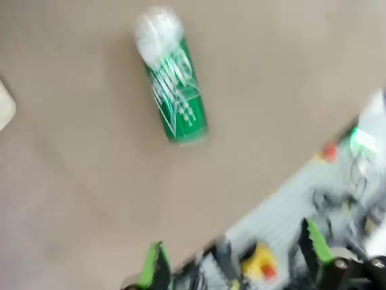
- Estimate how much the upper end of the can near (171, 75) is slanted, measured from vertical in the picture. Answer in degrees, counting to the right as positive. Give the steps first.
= Ends: upper (151, 8); lower (193, 141)
Result: -17
